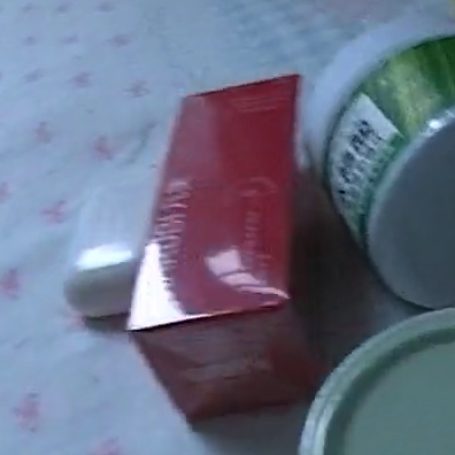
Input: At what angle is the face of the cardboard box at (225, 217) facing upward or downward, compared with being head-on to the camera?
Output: 49° upward.
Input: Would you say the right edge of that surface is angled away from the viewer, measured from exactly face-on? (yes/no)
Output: No.
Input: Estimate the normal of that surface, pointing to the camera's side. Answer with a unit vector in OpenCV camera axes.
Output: x=-0.27, y=-0.71, z=-0.65
